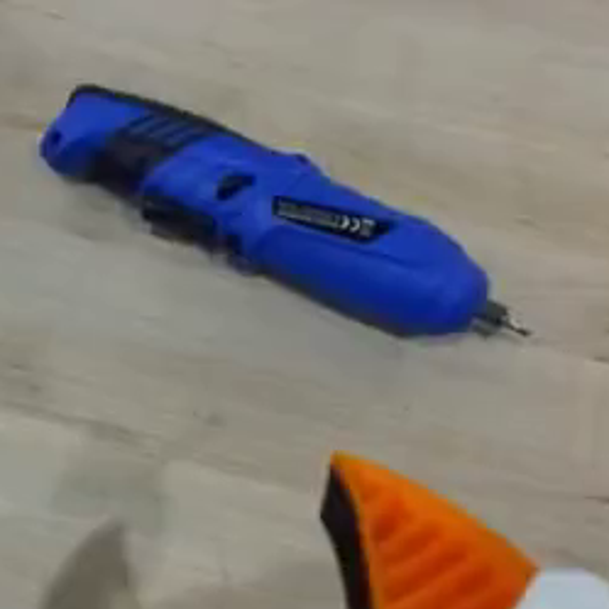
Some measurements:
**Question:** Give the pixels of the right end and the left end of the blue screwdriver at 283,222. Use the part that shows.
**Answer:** 523,338 and 54,112

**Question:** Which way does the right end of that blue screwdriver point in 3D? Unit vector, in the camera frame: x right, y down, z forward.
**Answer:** [0.89, 0.46, -0.02]

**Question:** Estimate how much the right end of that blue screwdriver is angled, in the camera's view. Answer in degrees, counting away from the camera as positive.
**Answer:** -5

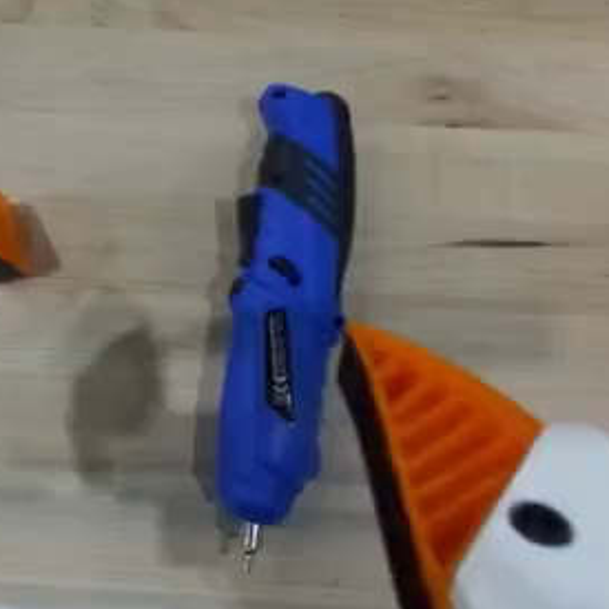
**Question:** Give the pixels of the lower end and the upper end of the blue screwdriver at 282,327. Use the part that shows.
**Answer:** 250,570 and 313,87

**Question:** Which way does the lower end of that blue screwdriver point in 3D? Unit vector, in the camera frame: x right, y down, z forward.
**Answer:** [-0.13, 0.99, -0.11]

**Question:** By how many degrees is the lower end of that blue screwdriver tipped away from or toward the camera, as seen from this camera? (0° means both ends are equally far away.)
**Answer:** 5 degrees toward the camera

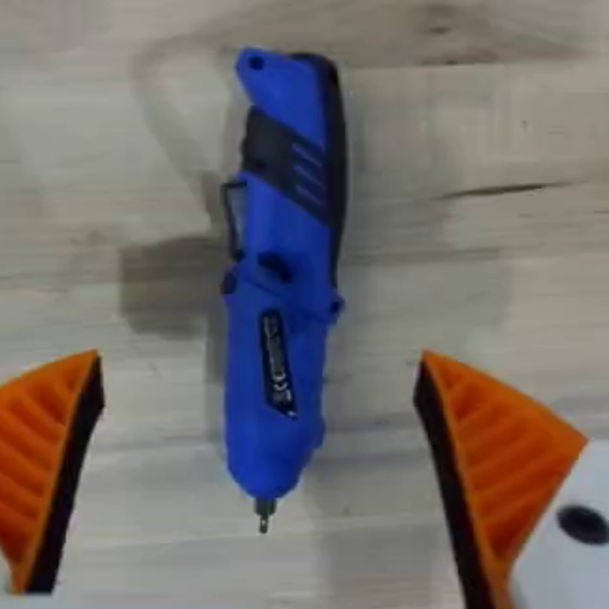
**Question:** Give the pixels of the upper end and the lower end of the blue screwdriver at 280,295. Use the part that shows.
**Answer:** 293,49 and 267,532

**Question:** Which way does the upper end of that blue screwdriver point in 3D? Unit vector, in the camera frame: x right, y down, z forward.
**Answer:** [0.06, -0.98, -0.19]

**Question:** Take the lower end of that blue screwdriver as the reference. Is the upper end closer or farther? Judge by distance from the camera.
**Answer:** Closer

